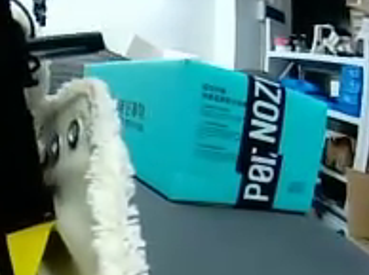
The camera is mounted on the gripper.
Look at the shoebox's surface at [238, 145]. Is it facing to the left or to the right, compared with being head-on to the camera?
Right

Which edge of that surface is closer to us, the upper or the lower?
Upper

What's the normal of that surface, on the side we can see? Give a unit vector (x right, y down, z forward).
x=0.49, y=0.18, z=-0.85

